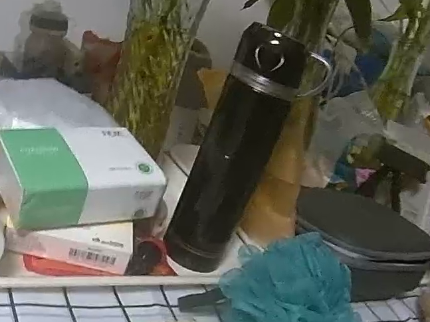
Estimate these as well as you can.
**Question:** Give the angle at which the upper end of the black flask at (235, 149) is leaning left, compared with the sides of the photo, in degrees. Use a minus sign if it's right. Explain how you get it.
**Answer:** Ends: upper (280, 31); lower (184, 267)
Result: -22

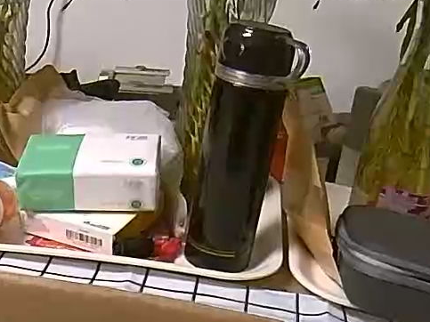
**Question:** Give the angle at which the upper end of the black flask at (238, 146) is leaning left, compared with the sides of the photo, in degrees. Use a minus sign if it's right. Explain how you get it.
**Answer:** Ends: upper (263, 23); lower (213, 270)
Result: -11

